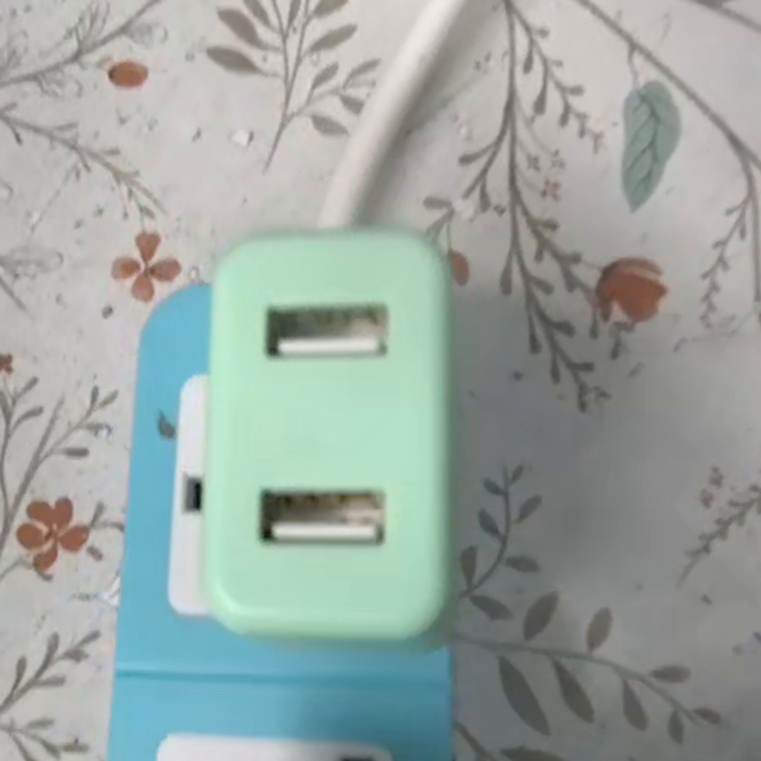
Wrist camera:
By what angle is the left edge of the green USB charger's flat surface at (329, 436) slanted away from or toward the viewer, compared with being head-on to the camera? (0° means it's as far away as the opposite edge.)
7 degrees away from the viewer.
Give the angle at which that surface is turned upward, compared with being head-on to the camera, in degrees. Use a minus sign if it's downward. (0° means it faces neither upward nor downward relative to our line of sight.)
11
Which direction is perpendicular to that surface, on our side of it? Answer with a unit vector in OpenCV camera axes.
(-0.07, -0.25, -0.97)
